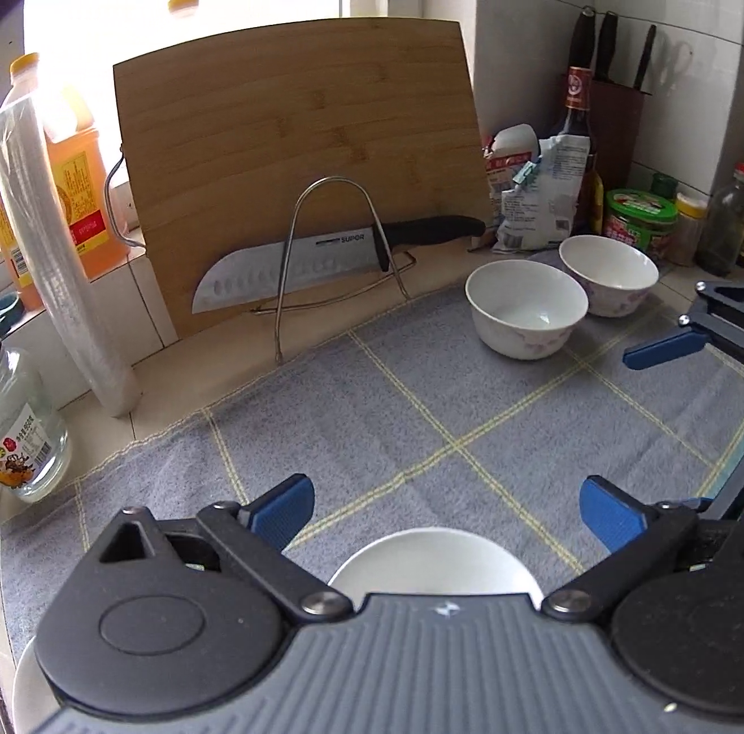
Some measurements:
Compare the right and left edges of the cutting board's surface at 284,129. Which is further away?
Right.
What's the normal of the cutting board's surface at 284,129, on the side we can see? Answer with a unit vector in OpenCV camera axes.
(0.47, 0.29, -0.84)
